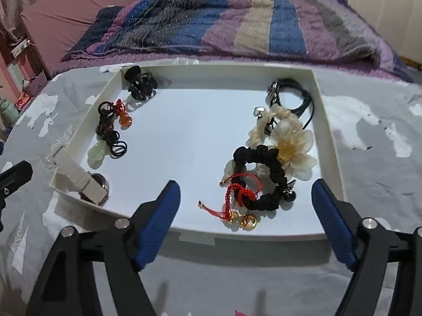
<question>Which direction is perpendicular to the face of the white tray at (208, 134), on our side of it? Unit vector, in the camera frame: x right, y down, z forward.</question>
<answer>(-0.14, -0.54, -0.83)</answer>
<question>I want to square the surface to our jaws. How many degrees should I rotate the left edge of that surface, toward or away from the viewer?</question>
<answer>Turn it 1° toward the viewer.</answer>
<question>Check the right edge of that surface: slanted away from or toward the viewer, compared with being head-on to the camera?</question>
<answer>Toward.</answer>
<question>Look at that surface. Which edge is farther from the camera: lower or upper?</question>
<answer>Upper.</answer>
